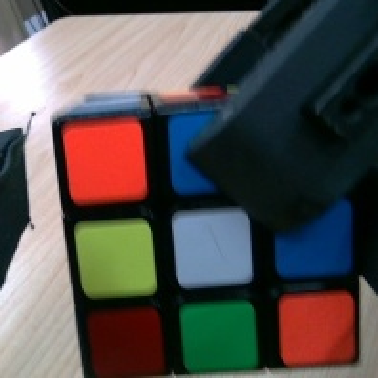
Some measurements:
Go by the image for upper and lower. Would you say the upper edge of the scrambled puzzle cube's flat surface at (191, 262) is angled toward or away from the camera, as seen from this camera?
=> Toward
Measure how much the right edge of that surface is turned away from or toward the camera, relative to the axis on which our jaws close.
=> 3 degrees toward
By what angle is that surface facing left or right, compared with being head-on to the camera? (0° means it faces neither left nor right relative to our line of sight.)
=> 6 degrees right
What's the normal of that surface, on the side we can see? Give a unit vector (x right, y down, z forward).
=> (0.09, 0.28, -0.96)
